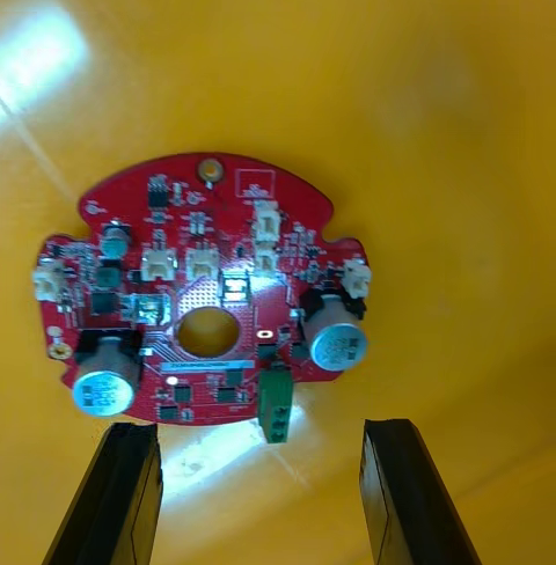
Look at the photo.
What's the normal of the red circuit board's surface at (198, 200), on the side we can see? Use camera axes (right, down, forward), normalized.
x=0.15, y=0.51, z=-0.85

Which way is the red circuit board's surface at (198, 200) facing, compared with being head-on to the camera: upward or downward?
down

